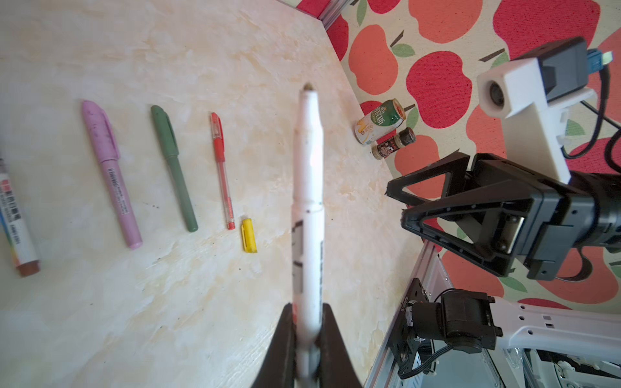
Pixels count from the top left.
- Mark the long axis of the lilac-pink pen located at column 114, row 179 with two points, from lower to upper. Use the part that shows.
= column 135, row 249 and column 91, row 100
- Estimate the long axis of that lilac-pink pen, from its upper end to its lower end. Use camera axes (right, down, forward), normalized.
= (0.36, 0.93, -0.04)
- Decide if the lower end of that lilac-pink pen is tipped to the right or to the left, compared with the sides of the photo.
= right
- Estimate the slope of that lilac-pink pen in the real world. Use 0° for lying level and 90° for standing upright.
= 2 degrees
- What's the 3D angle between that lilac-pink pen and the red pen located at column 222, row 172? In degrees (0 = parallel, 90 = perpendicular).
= 11 degrees
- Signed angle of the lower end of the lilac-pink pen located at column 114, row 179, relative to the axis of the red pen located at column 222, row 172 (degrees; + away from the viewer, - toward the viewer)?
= 1
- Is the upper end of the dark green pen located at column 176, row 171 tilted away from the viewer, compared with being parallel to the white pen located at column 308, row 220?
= yep
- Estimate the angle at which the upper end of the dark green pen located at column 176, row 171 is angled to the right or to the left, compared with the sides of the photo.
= left by 16 degrees
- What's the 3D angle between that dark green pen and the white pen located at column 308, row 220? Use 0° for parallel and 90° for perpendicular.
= 28 degrees
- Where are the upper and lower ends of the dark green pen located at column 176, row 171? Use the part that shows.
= column 157, row 105 and column 193, row 231
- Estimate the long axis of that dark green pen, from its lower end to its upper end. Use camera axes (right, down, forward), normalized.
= (-0.34, -0.94, 0.06)
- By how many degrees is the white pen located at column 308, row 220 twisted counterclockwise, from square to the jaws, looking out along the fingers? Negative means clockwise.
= 0
